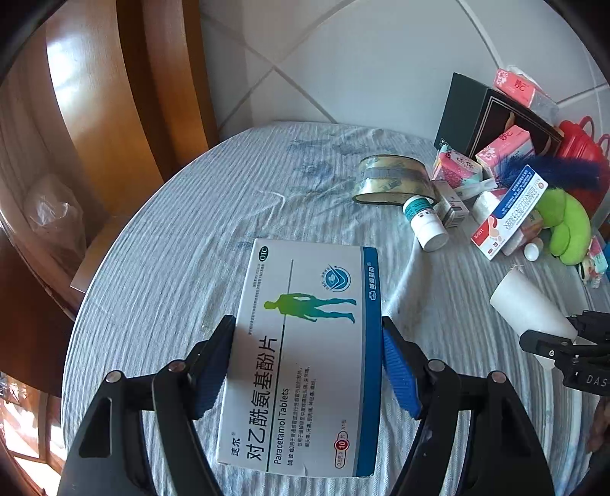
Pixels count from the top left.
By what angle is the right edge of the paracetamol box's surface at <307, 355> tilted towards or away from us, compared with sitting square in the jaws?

Away by 1 degree

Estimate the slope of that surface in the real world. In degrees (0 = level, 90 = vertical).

4 degrees

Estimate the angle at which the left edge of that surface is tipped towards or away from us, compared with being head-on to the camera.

Towards by 2 degrees

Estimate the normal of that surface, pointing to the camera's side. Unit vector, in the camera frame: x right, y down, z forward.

(0.03, -0.56, -0.83)

